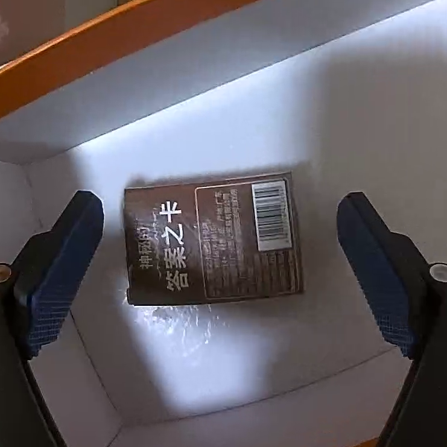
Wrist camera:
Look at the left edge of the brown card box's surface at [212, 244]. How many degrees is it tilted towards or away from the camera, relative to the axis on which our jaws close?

Away by 6 deg

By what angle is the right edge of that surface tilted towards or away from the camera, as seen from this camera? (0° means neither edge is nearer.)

Towards by 6 deg

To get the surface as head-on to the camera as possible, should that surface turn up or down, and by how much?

Turn it up by 7 deg

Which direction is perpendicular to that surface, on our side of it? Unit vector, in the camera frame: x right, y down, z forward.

(-0.08, 0.07, -0.99)

